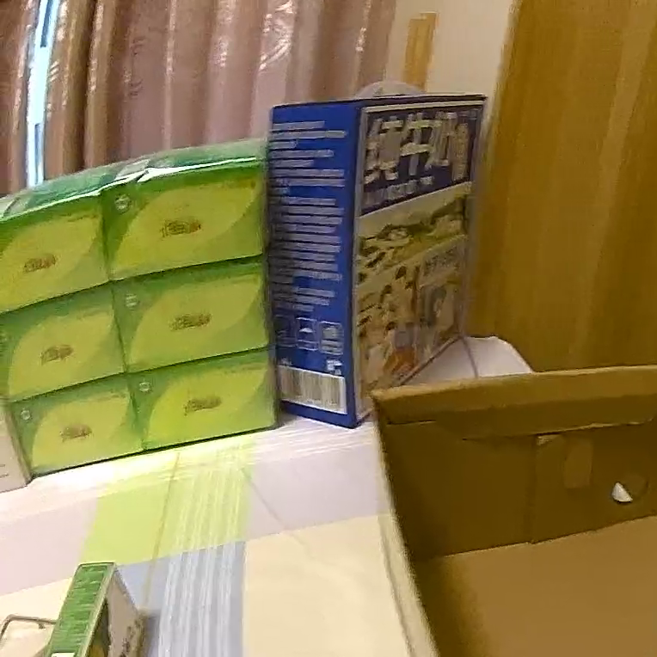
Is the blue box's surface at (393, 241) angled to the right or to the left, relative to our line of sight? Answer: right
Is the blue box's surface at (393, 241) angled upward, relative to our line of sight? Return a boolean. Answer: false
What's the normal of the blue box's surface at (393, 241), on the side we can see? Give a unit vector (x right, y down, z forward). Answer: (0.81, 0.16, -0.57)
